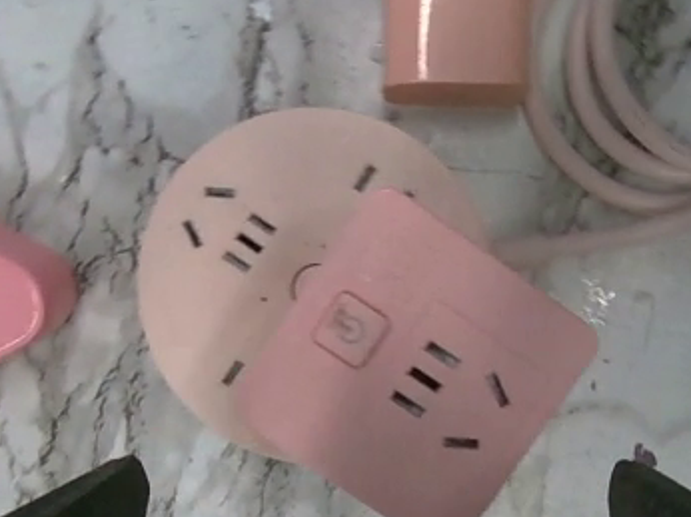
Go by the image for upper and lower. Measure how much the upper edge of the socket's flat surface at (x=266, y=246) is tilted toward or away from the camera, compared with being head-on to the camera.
Away by 2 degrees.
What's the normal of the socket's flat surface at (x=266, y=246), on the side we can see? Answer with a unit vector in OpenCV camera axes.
x=-0.05, y=-0.03, z=-1.00
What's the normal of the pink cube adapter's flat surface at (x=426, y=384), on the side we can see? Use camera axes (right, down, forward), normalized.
x=-0.03, y=-0.02, z=-1.00
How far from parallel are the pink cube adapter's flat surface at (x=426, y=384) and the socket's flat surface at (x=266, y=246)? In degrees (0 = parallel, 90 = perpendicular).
1 degree.
